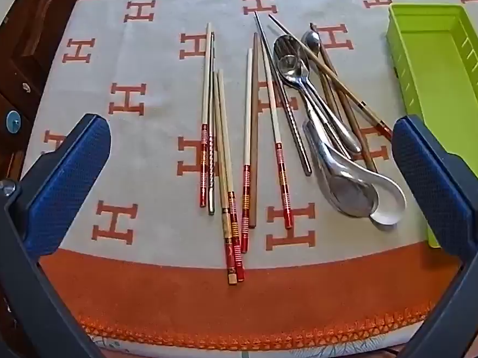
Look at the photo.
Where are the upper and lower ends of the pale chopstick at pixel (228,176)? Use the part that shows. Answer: (218,69) and (240,281)
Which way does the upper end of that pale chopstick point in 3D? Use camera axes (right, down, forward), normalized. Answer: (-0.10, -0.95, 0.29)
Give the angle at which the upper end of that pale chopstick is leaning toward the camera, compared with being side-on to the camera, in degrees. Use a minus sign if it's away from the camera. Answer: -20
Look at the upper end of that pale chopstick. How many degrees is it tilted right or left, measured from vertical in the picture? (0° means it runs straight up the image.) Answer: 6 degrees left
